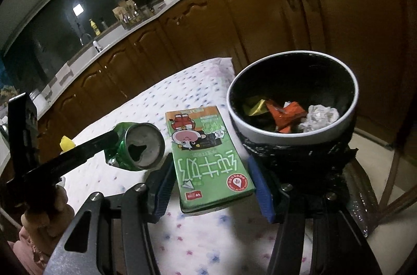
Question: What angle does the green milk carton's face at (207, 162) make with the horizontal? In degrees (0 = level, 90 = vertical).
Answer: 21 degrees

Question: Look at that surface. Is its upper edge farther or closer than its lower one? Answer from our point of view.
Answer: Farther

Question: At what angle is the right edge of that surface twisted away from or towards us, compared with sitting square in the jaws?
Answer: Towards by 2 degrees

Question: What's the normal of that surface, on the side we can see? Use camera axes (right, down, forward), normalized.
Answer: x=-0.05, y=-0.62, z=-0.78

